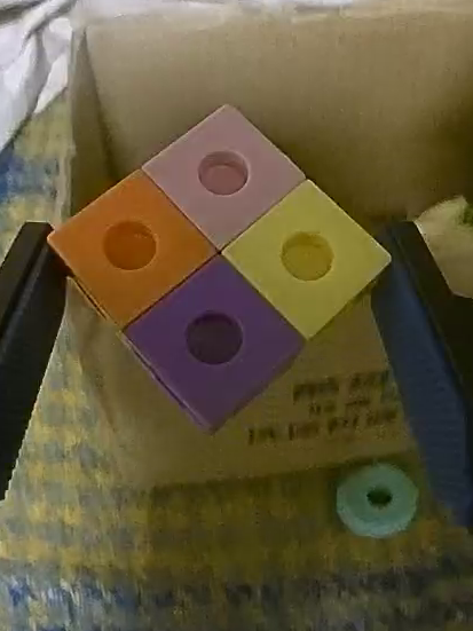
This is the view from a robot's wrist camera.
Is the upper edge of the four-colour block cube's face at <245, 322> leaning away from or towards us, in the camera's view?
Away.

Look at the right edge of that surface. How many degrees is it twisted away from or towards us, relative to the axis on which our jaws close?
0 degrees.

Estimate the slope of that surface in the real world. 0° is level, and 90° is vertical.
20 degrees.

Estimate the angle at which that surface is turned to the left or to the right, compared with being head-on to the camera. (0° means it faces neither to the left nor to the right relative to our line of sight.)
3 degrees right.

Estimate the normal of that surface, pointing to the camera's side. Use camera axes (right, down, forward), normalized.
[0.04, -0.24, -0.97]

